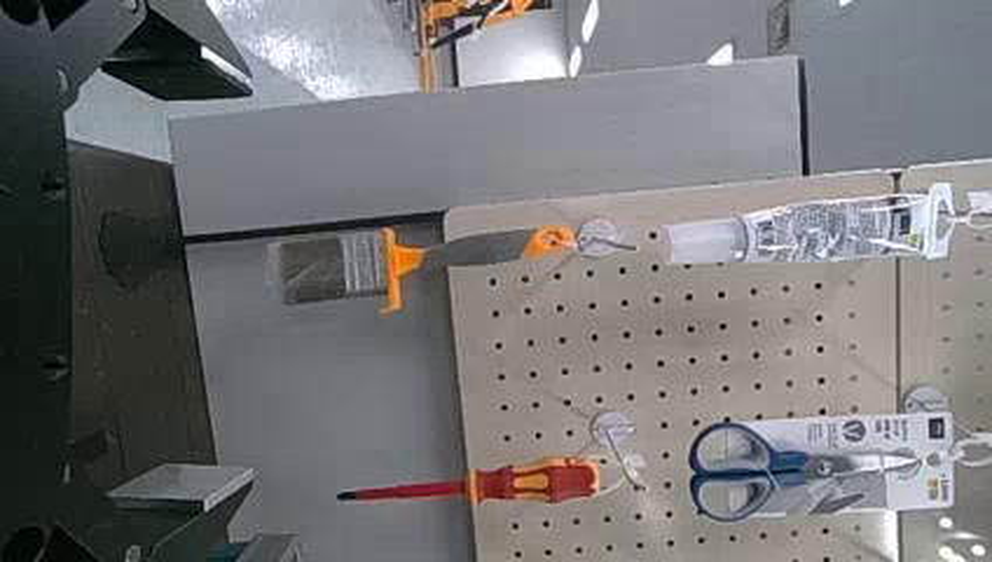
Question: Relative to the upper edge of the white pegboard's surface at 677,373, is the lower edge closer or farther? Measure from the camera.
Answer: Farther.

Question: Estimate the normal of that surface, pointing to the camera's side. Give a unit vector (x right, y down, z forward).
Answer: x=-0.03, y=0.08, z=-1.00

